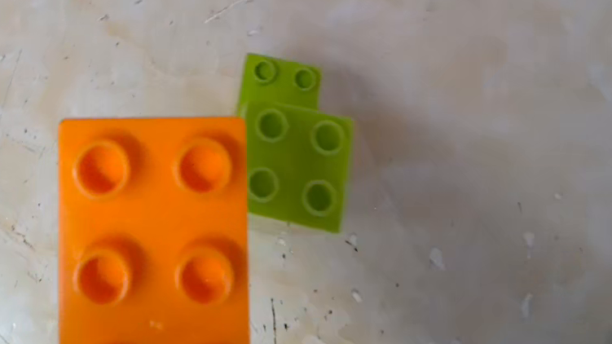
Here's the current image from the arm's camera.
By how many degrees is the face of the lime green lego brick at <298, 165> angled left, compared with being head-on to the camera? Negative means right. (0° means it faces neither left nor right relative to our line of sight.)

-12

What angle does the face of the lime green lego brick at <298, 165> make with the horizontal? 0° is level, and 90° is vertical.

3°

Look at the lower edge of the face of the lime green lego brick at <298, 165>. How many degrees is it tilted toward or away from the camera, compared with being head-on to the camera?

Toward the camera by 5°

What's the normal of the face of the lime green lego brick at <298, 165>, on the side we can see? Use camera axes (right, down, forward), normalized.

x=0.22, y=-0.08, z=-0.97

